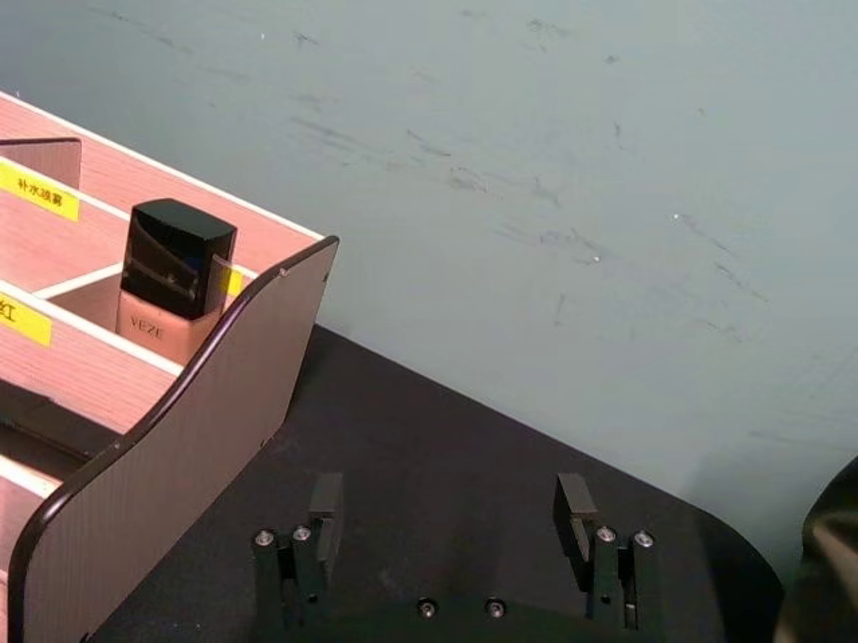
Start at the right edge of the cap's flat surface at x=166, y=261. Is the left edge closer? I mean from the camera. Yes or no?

no

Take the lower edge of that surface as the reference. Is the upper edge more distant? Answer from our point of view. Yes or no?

no

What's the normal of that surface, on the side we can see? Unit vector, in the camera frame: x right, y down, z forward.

(-0.18, 0.36, -0.92)

